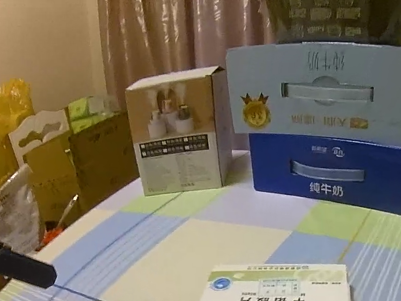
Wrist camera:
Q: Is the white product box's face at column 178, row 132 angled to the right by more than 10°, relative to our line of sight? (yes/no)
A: No.
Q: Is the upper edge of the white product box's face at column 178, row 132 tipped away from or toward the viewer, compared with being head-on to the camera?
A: Toward.
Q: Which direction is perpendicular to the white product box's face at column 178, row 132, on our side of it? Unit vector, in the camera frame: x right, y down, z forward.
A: [-0.25, 0.26, -0.93]
